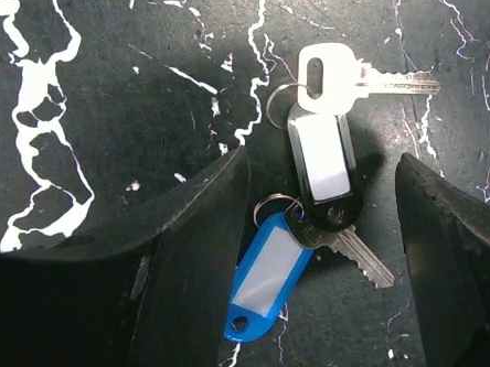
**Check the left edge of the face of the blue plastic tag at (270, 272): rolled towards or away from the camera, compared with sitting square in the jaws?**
Towards.

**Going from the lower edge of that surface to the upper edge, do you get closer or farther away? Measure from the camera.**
Closer.

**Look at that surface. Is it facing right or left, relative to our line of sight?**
Right.

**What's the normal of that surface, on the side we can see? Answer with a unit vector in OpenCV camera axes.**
x=0.15, y=0.26, z=-0.95

